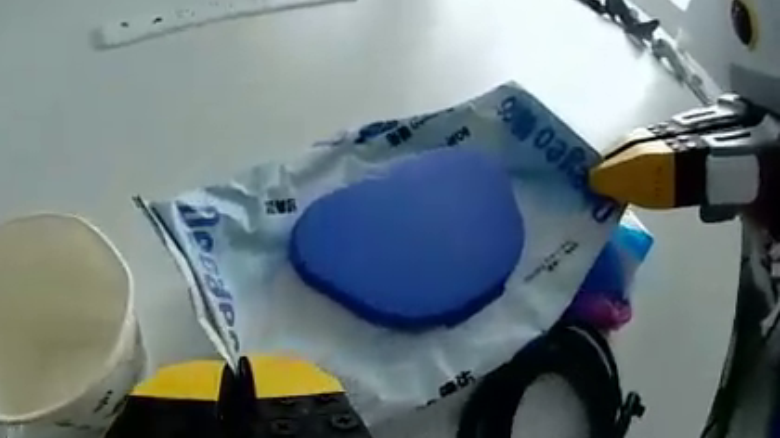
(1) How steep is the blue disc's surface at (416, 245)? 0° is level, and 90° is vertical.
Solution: 5 degrees
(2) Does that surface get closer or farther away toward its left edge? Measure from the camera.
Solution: Closer
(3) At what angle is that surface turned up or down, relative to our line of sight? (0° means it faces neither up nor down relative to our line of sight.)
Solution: 33 degrees up
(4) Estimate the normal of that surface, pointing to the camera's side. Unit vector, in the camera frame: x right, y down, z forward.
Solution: x=0.21, y=-0.58, z=-0.79
